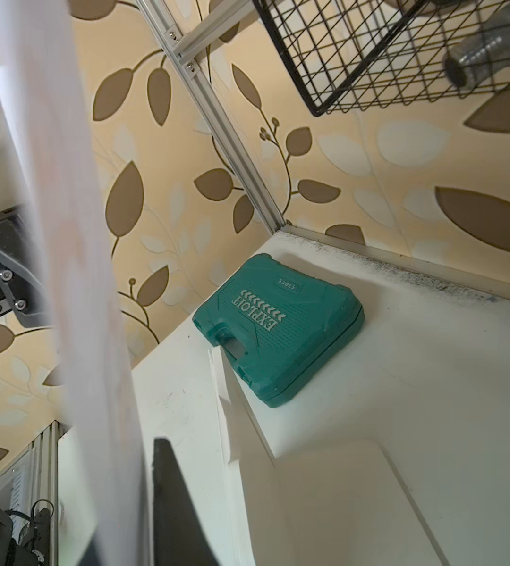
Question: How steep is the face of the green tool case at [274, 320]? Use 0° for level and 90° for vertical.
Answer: 1°

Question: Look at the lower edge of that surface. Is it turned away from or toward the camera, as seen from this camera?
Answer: toward the camera

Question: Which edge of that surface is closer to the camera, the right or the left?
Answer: the right edge

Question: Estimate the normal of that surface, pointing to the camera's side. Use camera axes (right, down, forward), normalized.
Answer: x=-0.46, y=-0.66, z=-0.60

